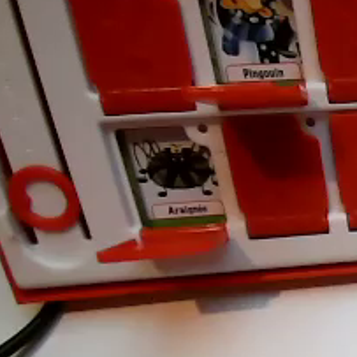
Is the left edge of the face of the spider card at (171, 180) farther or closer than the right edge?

farther

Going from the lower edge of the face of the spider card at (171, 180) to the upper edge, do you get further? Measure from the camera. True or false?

false

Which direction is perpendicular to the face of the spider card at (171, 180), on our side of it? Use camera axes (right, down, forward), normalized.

x=-0.31, y=0.23, z=-0.92

